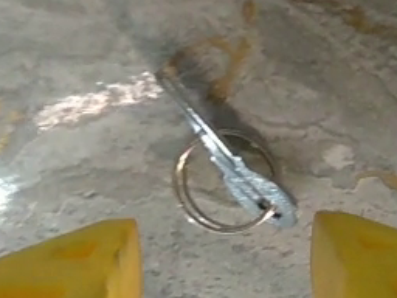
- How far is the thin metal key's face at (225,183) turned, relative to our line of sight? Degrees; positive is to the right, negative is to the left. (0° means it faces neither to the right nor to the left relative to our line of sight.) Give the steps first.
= Normal (right, down, forward): [-0.22, 0.55, -0.80]
Result: -13
